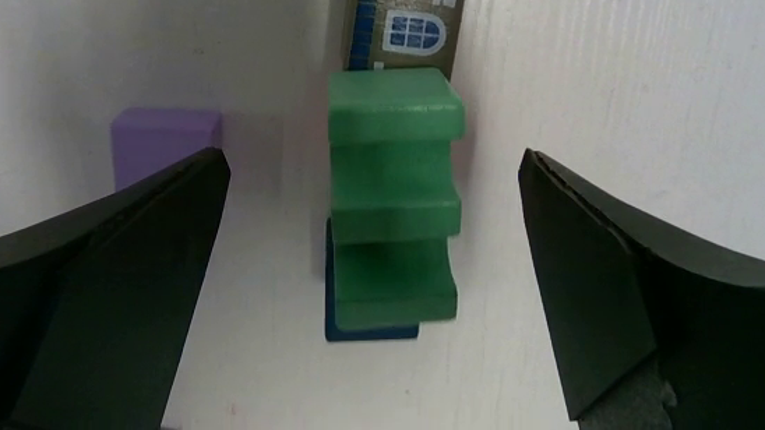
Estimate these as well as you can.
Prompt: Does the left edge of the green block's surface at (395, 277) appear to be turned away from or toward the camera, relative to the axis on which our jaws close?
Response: Toward

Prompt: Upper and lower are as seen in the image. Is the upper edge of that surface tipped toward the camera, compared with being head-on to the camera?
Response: No

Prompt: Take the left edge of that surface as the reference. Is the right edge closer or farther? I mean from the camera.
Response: Farther

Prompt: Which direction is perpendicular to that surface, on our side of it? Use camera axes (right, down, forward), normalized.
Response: [0.18, -0.33, -0.93]

